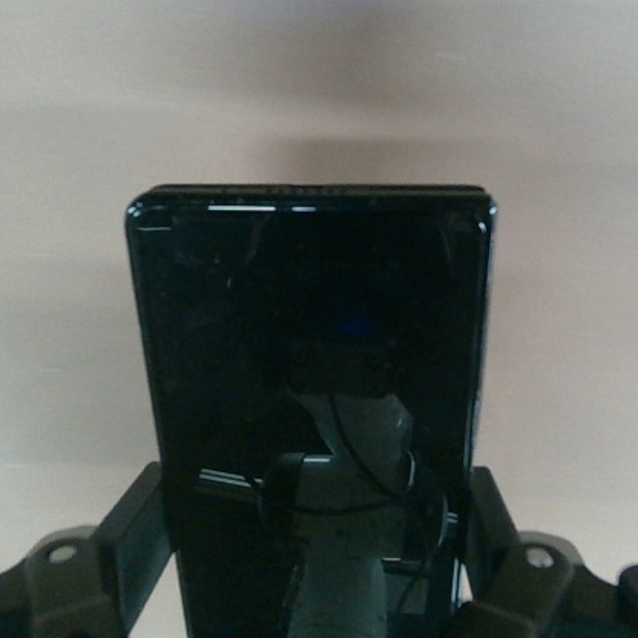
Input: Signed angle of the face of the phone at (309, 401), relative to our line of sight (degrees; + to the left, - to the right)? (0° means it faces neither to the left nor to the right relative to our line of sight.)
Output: 7
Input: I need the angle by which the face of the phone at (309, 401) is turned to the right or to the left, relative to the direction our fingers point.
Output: 2° left
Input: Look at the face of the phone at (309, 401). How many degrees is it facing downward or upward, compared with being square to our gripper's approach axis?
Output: 13° down
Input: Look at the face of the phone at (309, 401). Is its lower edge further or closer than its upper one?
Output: further
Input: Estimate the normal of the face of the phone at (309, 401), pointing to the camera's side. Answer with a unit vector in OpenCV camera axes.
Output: x=-0.09, y=0.40, z=-0.91
